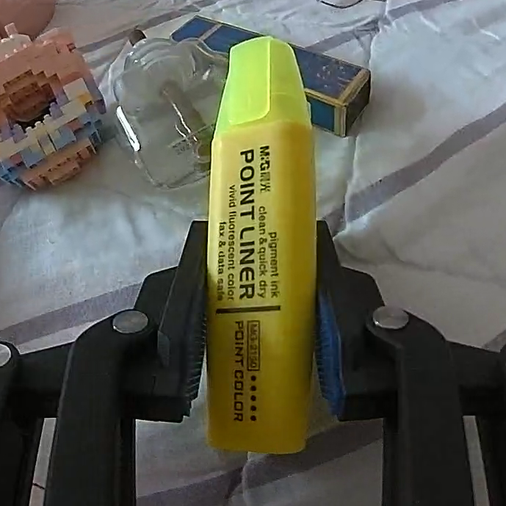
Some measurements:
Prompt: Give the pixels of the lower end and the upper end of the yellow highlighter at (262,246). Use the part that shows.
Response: (253,453) and (269,37)

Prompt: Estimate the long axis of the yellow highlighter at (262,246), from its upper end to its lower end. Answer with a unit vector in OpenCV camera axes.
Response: [-0.04, 0.99, -0.16]

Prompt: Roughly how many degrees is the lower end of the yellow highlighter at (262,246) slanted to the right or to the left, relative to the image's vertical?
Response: left by 2°

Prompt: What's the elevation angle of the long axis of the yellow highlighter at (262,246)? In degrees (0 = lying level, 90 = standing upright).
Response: 15°

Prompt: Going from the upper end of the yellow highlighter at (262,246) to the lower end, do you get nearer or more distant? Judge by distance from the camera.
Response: nearer

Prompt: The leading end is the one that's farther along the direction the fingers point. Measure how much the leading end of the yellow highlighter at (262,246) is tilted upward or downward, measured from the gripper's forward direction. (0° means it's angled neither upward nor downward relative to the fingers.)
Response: up by 49°

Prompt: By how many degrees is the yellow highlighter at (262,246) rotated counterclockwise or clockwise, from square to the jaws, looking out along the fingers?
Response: CW by 3°

